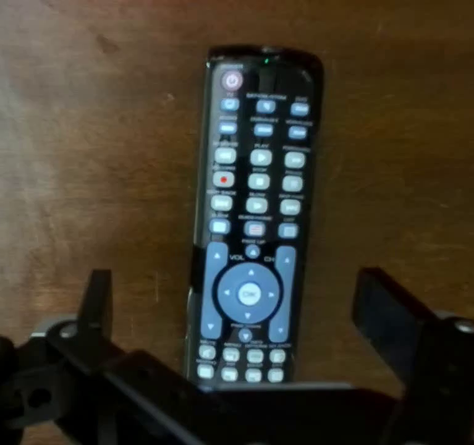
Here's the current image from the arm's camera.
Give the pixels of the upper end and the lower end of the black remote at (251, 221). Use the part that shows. (261, 45) and (241, 394)
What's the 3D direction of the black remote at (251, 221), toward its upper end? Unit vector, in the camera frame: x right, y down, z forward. (0.05, -1.00, -0.09)
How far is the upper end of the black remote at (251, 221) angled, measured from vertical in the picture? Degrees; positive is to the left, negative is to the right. -3
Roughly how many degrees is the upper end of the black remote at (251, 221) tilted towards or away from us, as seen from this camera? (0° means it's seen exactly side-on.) 5° towards
